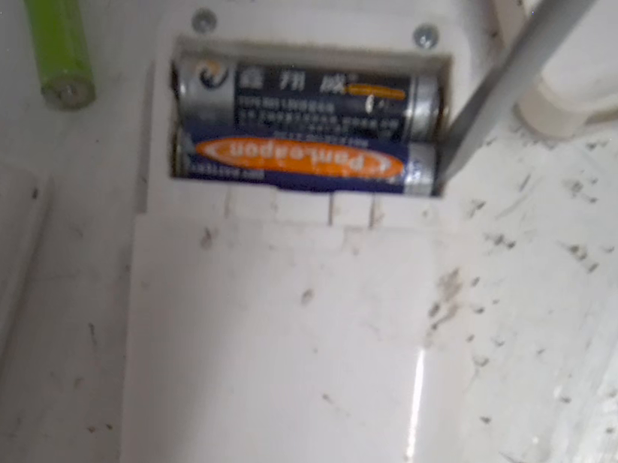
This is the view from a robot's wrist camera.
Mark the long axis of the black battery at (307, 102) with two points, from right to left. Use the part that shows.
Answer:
(440, 115) and (174, 89)
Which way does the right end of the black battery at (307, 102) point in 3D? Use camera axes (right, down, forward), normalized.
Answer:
(0.99, 0.11, -0.02)
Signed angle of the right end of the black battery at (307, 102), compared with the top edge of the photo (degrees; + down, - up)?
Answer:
6
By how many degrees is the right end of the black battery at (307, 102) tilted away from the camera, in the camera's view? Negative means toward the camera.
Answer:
-3
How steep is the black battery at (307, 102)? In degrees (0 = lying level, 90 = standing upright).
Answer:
5°
